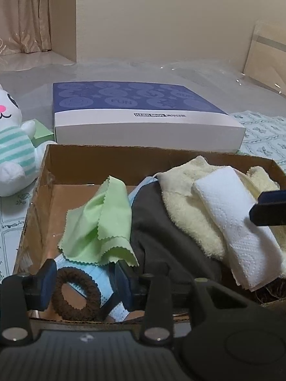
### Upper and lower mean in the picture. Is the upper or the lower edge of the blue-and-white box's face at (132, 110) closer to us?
Lower.

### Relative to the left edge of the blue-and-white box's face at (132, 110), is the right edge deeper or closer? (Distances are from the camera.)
Deeper.

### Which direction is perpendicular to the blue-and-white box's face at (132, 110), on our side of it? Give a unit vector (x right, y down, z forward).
[0.16, -0.77, -0.62]

